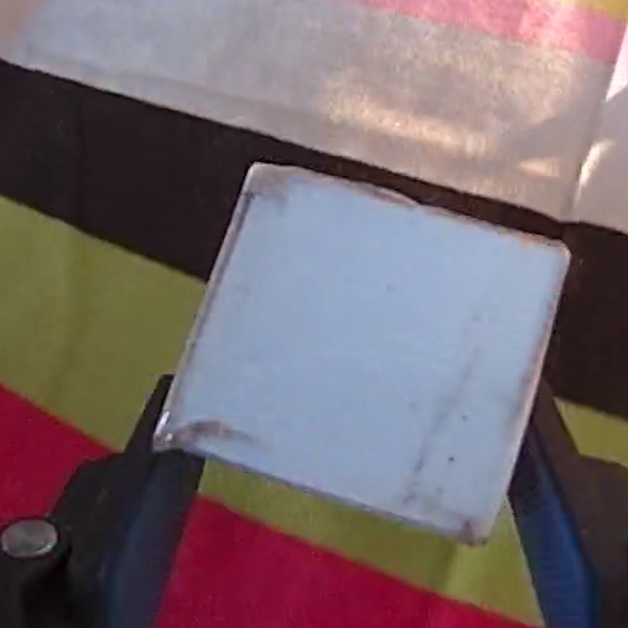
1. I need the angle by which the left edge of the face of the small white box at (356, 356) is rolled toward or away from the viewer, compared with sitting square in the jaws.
Away by 2°
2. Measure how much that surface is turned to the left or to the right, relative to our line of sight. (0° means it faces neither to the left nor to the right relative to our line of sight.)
Left by 1°
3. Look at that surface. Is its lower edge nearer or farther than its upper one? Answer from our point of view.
Nearer
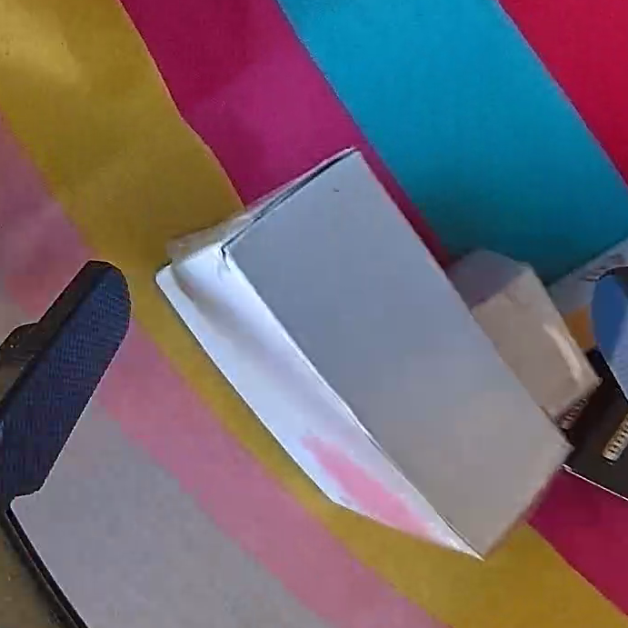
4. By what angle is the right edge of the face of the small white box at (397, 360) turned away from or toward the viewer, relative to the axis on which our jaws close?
Away by 27°
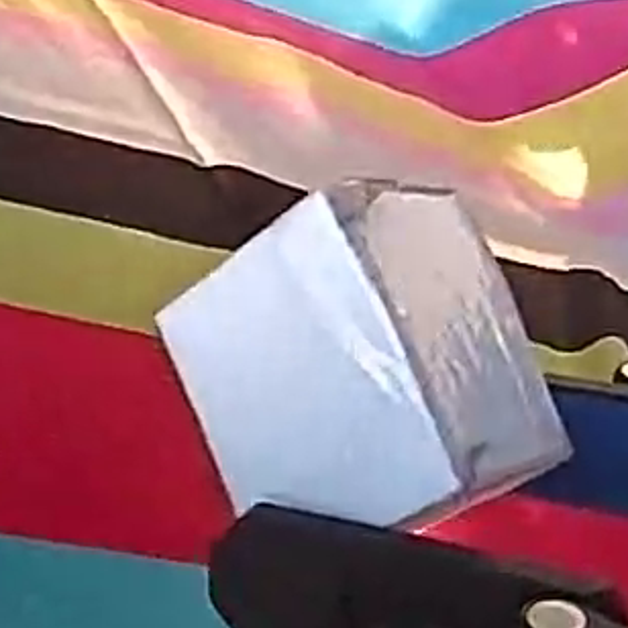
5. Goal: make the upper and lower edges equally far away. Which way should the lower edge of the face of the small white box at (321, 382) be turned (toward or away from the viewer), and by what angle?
Turn it away from the viewer by 1°
